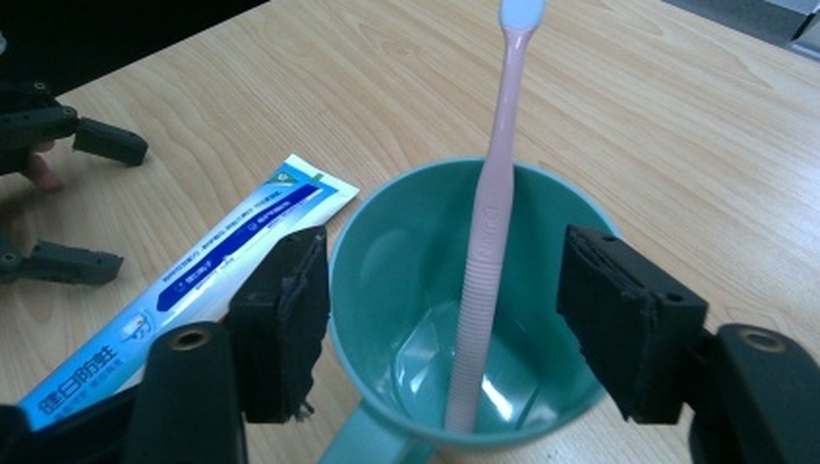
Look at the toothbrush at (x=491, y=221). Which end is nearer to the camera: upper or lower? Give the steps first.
Ends: lower (x=460, y=432); upper (x=522, y=0)
Axis, upper to lower (right, down, forward): [-0.09, 0.97, 0.24]
Result: upper

